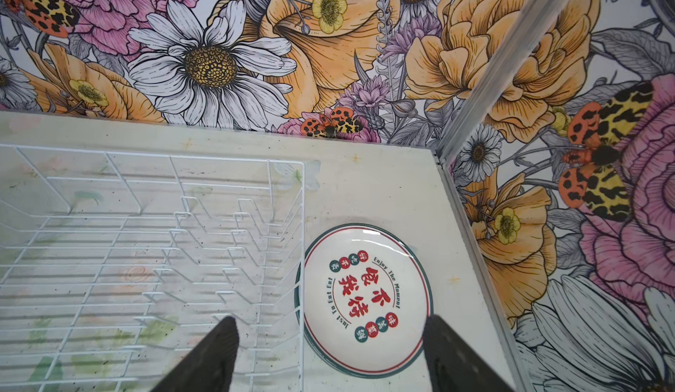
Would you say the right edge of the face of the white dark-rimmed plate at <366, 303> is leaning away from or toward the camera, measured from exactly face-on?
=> Away from the camera.
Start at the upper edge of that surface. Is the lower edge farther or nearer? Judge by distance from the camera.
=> Nearer.
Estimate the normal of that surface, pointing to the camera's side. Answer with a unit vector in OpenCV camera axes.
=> [0.14, -0.60, -0.79]
